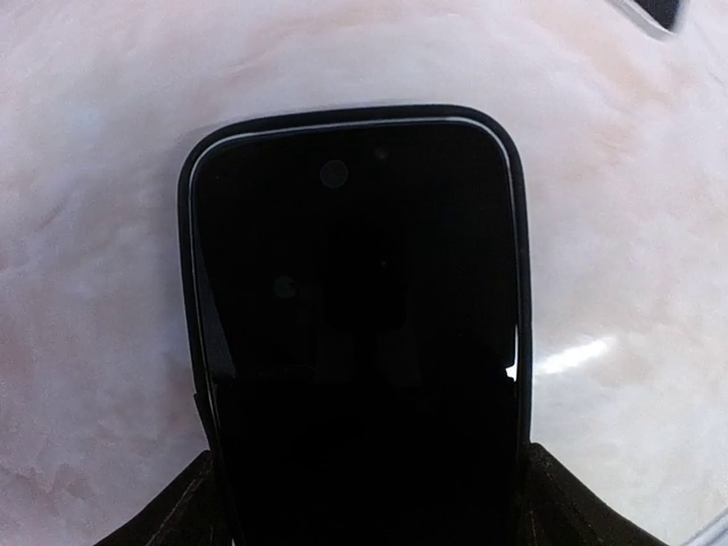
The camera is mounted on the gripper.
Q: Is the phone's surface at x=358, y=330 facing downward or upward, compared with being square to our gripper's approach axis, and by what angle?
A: 25 deg upward.
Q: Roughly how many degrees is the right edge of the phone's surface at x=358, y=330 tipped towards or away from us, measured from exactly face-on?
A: 2 deg away from us.
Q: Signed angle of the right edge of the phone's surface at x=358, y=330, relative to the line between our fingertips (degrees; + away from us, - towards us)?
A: 3
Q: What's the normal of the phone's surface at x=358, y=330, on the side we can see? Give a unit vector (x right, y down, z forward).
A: (0.05, 0.01, -1.00)
